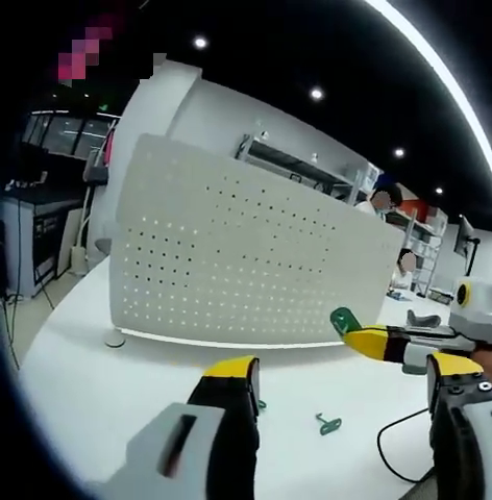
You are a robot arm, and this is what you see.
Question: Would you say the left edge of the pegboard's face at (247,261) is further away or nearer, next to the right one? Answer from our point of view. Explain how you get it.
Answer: Normal (right, down, forward): [0.22, 0.22, -0.95]
Result: nearer

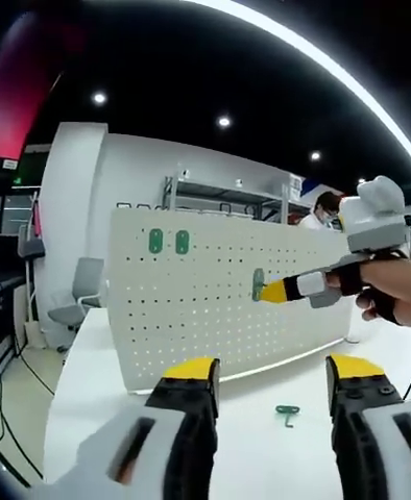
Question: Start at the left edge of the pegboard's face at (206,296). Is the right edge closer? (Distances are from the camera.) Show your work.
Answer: Normal (right, down, forward): [0.34, 0.01, -0.94]
Result: no

